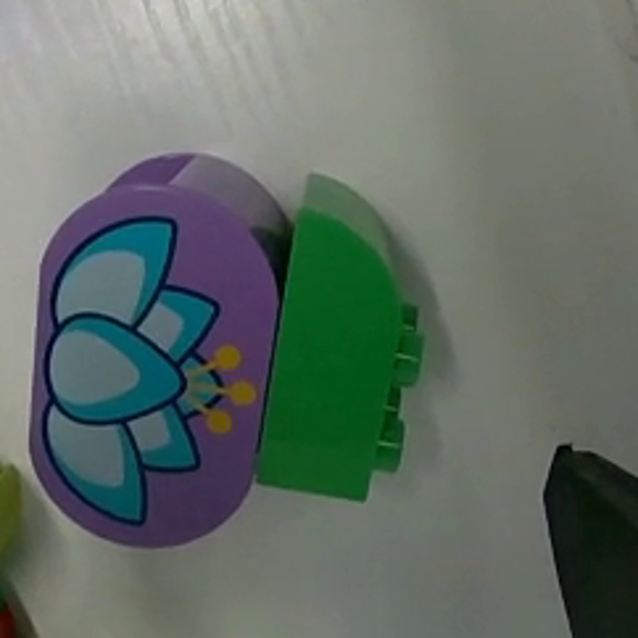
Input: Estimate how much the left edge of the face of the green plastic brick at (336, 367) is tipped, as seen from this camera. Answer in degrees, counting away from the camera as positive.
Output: -2
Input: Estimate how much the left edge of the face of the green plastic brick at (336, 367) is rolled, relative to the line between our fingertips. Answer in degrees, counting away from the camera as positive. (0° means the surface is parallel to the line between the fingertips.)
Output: 1
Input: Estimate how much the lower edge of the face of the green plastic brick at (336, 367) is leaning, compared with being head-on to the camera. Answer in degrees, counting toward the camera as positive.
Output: -21
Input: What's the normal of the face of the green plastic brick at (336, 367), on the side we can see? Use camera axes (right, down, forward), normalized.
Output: (0.01, 0.31, -0.95)
